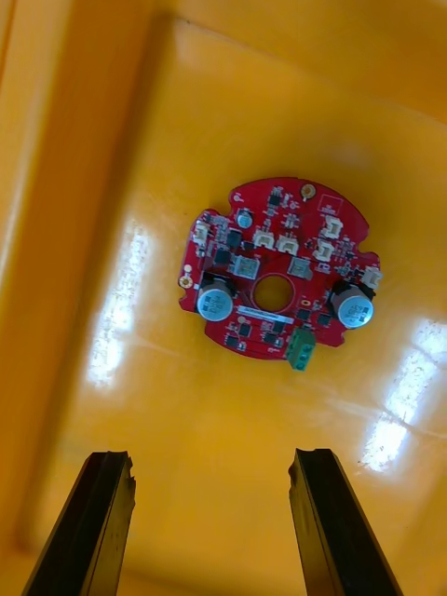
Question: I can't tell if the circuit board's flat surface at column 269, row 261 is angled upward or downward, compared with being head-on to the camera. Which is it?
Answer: down

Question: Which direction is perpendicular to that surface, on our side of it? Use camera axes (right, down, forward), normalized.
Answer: x=-0.02, y=0.39, z=-0.92

